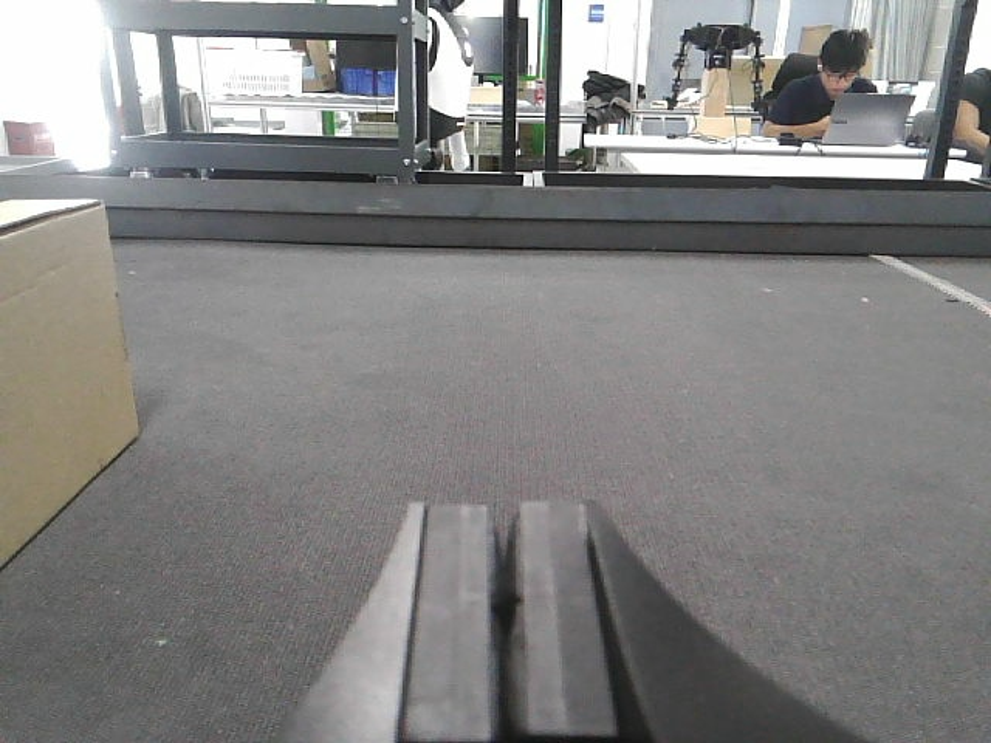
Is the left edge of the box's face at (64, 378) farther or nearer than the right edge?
nearer
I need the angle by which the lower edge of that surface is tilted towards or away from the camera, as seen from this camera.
5 deg away
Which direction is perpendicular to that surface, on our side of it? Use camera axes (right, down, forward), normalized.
(1.00, 0.03, -0.02)
